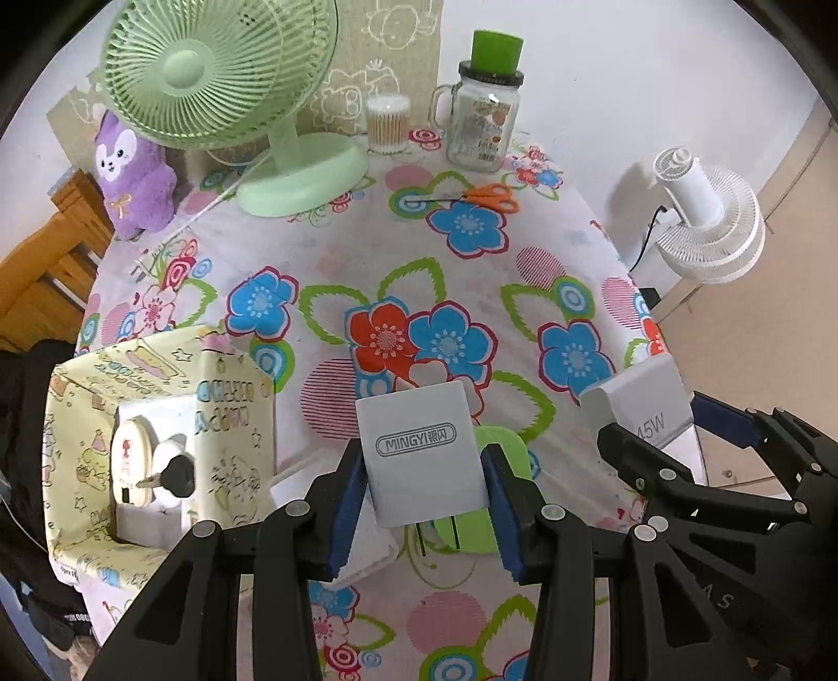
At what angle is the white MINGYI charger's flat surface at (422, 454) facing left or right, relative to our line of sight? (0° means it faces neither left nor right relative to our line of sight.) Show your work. Normal (right, down, forward): x=0.02, y=-0.32, z=-0.95
Result: right by 1°
